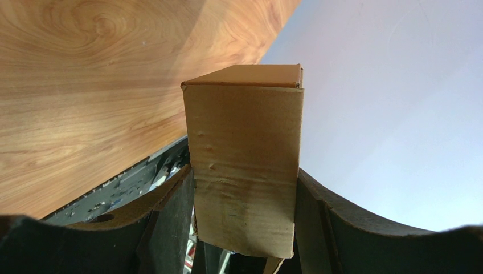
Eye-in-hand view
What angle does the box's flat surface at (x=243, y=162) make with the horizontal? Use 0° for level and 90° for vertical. 86 degrees
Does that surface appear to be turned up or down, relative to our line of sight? Down
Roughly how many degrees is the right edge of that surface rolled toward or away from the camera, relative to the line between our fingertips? Toward by 13 degrees
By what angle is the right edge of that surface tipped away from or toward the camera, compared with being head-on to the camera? Toward by 15 degrees
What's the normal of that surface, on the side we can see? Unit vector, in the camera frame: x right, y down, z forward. (-0.23, 0.39, -0.89)
